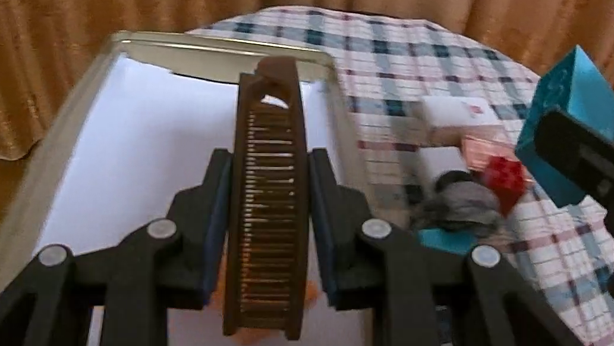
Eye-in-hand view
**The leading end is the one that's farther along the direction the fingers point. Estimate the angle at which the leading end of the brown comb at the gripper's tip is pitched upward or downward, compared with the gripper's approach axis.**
upward by 36°

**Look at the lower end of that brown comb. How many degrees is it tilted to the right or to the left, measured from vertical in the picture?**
to the left by 1°

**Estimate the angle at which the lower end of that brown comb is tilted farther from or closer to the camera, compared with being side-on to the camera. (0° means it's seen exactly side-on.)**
closer to the camera by 21°

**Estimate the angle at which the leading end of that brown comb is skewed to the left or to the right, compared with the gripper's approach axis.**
to the right by 2°

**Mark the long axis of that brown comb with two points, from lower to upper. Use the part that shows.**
(265, 339) and (272, 57)

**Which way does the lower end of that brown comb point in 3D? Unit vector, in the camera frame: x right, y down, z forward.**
x=0.03, y=0.93, z=-0.38

